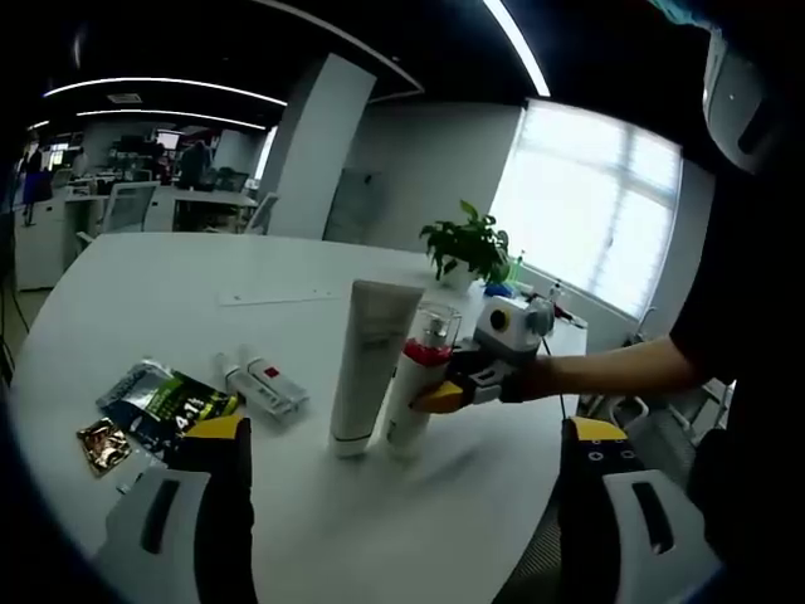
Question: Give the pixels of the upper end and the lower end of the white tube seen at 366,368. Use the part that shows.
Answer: 392,279 and 342,457

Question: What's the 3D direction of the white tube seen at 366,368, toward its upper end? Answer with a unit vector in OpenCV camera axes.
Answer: (0.29, -0.91, -0.30)

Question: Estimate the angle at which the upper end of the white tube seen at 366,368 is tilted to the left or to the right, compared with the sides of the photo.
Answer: 16° to the right

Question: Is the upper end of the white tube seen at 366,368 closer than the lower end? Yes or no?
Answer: yes

